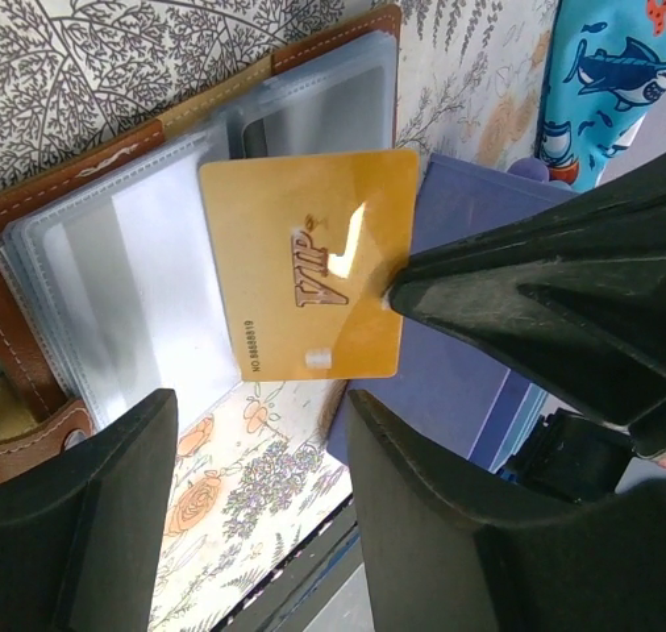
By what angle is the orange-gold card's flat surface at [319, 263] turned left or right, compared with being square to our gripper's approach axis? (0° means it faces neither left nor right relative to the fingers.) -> 1 degree left.
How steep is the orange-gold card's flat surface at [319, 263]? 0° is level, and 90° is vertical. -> 50 degrees.
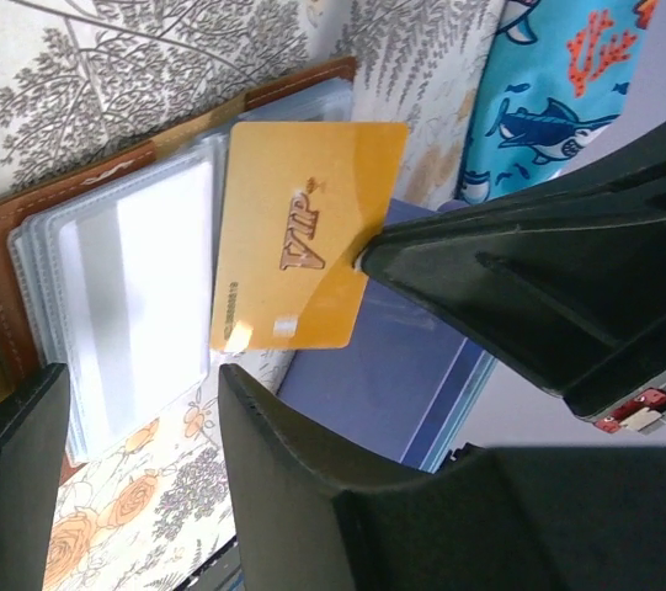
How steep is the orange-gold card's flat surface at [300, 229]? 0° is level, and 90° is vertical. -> 38 degrees.
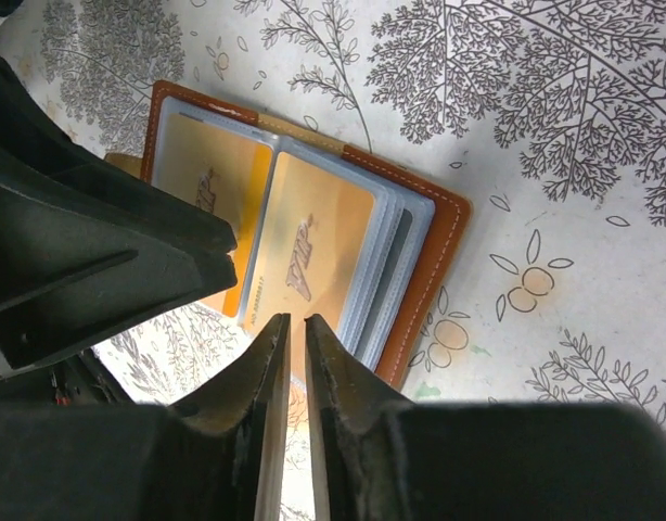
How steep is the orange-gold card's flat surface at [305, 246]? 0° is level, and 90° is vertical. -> 3 degrees.
